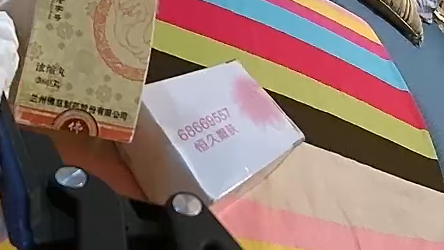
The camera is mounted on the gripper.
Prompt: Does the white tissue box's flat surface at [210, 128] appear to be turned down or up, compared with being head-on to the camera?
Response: up

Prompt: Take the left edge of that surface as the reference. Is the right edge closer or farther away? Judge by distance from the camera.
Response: farther away

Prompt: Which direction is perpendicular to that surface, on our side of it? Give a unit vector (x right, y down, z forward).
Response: x=0.50, y=-0.64, z=-0.59

